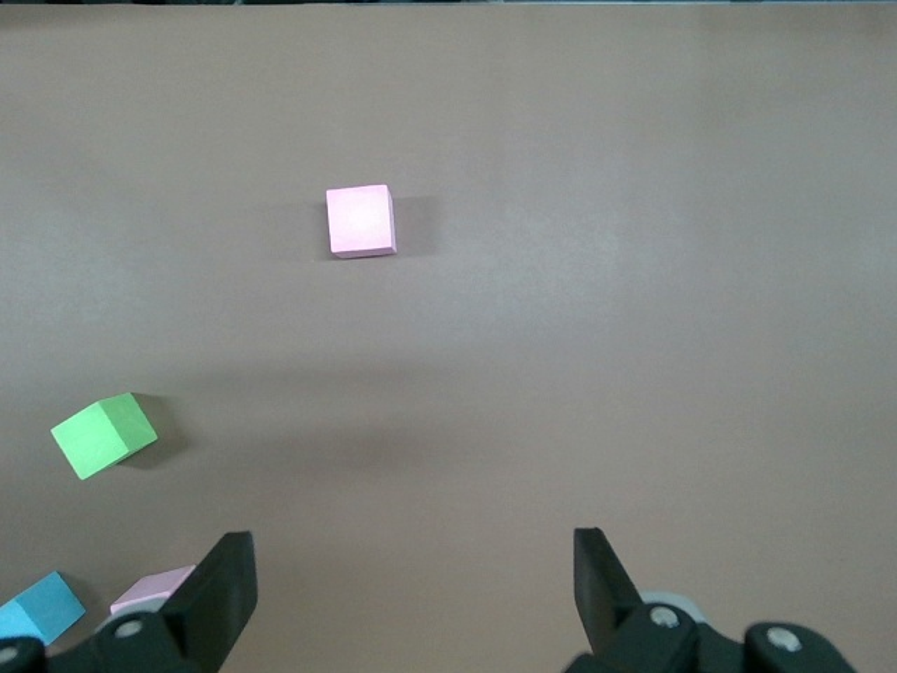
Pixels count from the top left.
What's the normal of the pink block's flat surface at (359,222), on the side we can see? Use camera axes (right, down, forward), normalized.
[0.08, 0.04, -1.00]
